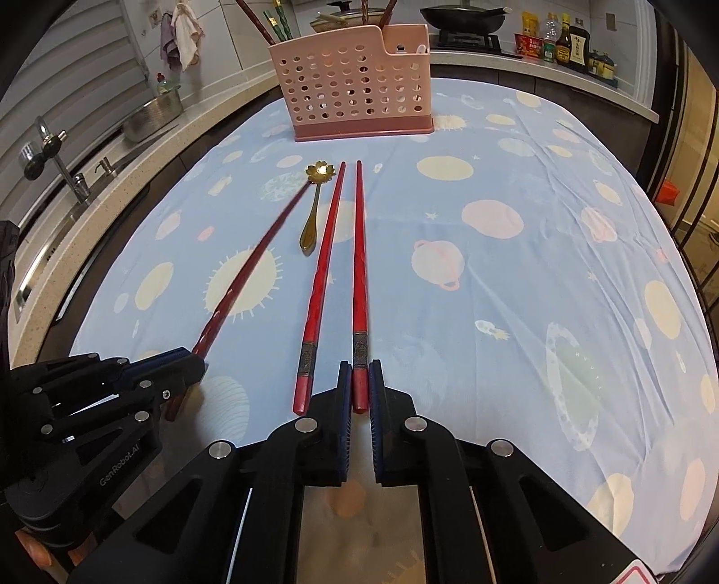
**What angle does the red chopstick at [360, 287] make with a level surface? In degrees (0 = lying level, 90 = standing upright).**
2 deg.

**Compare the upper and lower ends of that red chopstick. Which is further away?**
Upper.

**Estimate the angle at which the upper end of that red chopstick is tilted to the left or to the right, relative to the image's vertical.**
0 deg.

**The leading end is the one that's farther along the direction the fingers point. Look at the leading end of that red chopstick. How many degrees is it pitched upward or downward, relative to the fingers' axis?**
Up by 39 deg.

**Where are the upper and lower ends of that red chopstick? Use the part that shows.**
[359, 161] and [360, 413]

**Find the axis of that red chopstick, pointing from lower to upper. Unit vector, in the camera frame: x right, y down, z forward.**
x=0.00, y=-0.79, z=0.61

